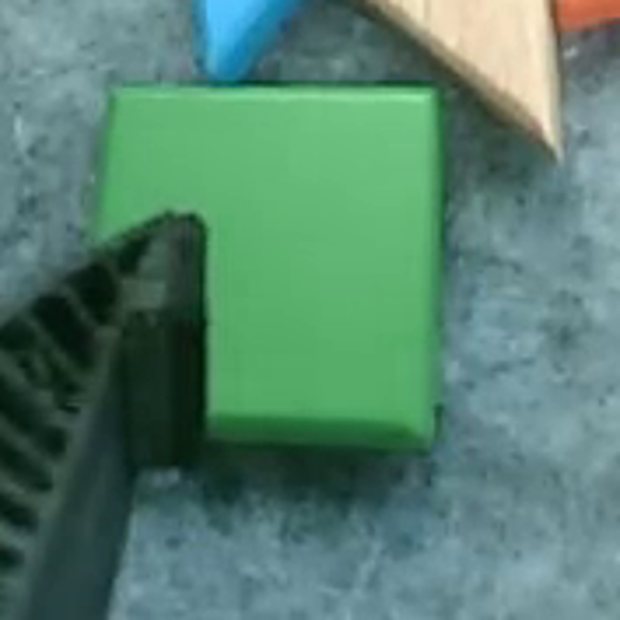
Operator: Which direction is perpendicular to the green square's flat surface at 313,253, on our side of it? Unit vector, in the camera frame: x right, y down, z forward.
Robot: [-0.17, -0.21, -0.96]
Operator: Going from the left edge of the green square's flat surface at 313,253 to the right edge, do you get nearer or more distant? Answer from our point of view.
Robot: Nearer.
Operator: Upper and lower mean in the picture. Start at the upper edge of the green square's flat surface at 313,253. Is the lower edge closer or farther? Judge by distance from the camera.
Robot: Closer.
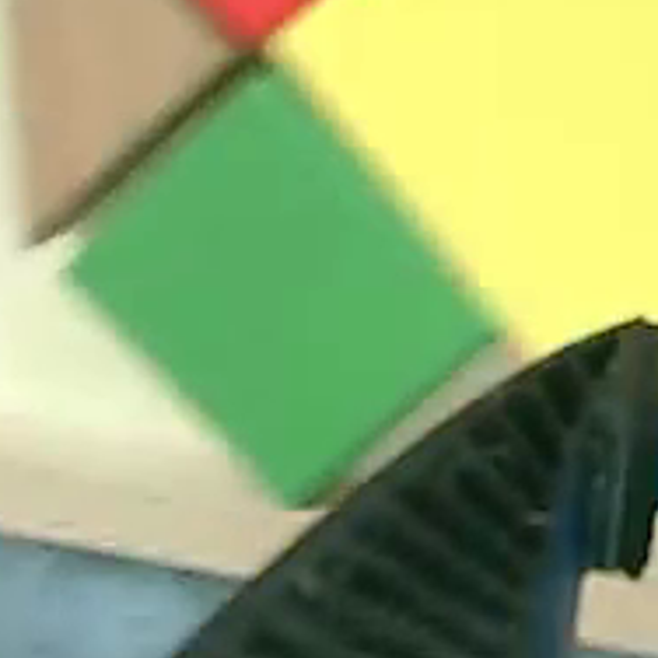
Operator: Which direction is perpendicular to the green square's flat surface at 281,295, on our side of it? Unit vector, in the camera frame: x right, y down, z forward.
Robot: [-0.42, 0.37, -0.82]
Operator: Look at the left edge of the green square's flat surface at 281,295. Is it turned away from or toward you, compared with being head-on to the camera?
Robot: Away.
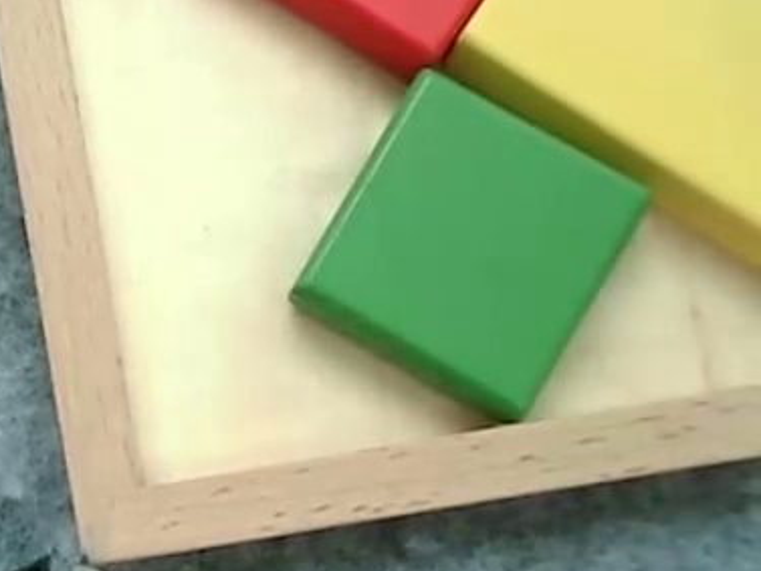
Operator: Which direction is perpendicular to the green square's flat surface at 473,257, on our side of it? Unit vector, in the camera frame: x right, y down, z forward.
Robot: [0.21, -0.23, -0.95]
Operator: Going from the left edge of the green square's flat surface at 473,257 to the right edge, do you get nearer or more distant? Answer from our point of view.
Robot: More distant.
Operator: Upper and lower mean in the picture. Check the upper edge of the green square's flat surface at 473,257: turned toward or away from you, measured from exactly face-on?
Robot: Away.
